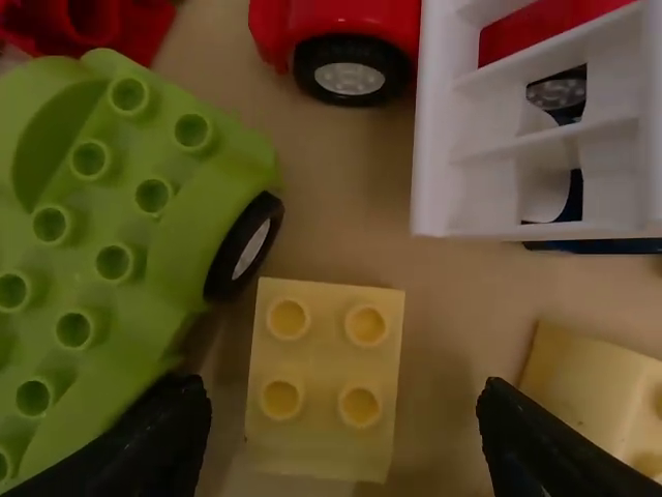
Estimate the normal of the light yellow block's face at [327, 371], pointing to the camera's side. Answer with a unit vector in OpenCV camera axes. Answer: x=-0.06, y=-0.09, z=-0.99
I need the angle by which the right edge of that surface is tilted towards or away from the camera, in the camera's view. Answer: Towards the camera by 4 deg
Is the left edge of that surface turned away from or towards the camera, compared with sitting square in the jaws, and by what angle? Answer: Away from the camera by 2 deg
